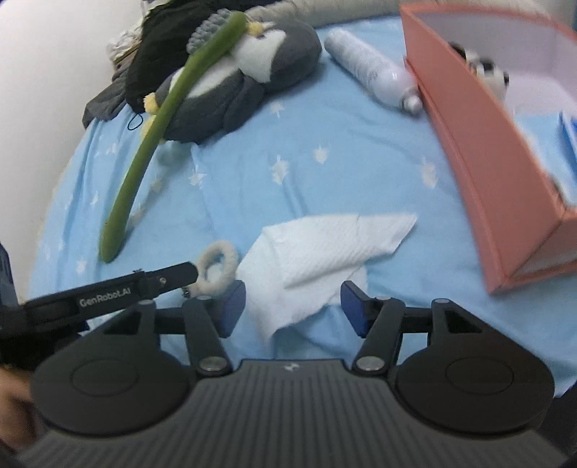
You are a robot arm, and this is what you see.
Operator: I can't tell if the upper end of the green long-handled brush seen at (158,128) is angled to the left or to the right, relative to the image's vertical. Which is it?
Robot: right
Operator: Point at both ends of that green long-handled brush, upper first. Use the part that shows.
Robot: (239,10) and (104,261)
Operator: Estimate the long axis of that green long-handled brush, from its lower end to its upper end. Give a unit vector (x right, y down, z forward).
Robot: x=0.44, y=-0.90, z=-0.05
